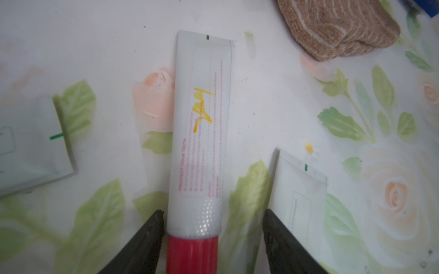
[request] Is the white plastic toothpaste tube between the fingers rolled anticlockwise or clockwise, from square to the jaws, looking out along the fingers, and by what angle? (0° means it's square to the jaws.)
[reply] 3° clockwise
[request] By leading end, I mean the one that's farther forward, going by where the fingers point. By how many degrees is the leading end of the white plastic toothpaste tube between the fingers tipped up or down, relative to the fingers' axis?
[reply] 47° up
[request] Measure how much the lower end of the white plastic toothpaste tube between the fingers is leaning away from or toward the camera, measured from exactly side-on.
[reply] 18° toward the camera
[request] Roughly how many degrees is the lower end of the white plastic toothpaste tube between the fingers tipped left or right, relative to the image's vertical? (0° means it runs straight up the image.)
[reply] 4° left
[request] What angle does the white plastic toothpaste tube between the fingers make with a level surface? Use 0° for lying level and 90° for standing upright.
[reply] 2°
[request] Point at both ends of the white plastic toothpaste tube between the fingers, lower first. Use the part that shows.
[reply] x=191, y=273 and x=206, y=34
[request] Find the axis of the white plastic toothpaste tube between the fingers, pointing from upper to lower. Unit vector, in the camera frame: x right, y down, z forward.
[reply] (-0.03, 0.96, -0.27)
